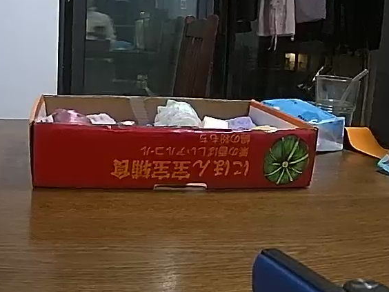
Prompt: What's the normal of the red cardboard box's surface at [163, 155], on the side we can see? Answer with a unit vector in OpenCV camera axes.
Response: [0.24, 0.27, -0.93]

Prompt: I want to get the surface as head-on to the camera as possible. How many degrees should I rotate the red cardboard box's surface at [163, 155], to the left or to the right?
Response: turn it 11 deg left

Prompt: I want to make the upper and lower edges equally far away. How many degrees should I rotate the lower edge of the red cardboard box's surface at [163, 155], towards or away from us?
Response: turn it 17 deg towards us

